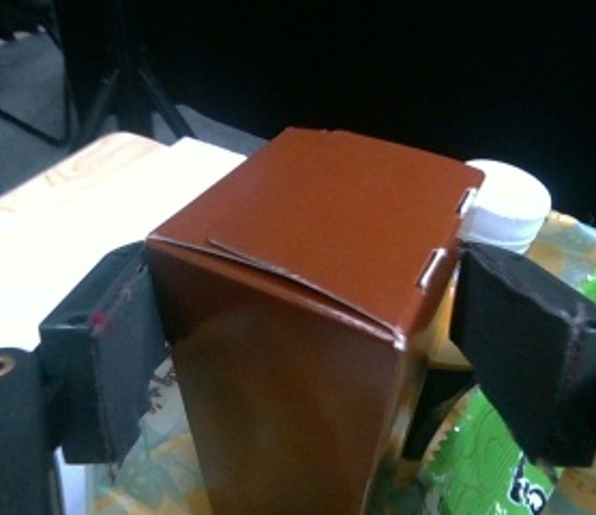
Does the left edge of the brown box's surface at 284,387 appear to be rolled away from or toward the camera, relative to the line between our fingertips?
away
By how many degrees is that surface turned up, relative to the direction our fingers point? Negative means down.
-16
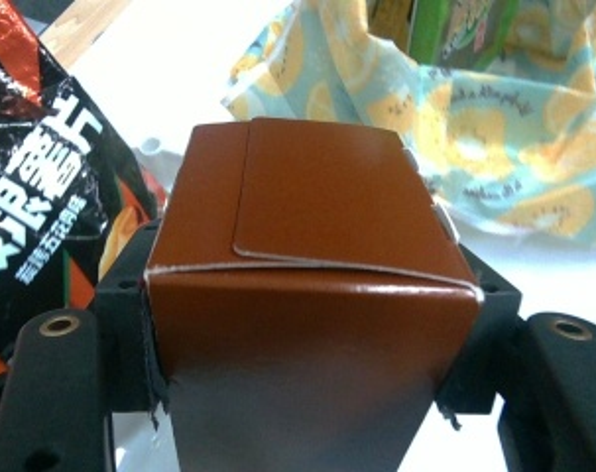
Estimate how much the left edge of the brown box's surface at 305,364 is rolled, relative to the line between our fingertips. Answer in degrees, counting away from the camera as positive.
2
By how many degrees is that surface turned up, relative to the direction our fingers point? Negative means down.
-18
